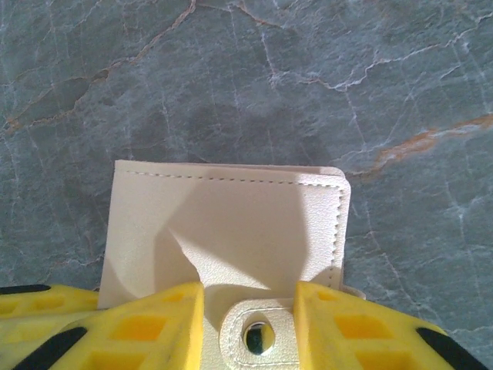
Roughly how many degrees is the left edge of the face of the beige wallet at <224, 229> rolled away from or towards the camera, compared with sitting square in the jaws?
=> 5° away
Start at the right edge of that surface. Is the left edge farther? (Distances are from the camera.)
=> yes
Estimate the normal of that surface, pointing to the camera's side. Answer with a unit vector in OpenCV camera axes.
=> (-0.09, -0.02, -1.00)
